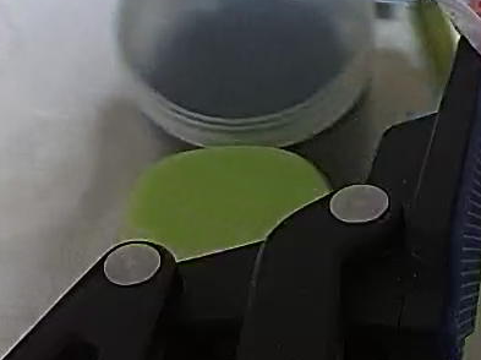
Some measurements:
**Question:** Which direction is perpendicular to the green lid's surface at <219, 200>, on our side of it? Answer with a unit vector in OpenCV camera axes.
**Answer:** (-0.14, -0.48, -0.87)

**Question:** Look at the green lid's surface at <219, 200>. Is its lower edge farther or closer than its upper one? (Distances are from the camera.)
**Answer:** Closer

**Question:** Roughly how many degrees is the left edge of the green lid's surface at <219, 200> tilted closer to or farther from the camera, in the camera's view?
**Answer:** 11 degrees farther from the camera

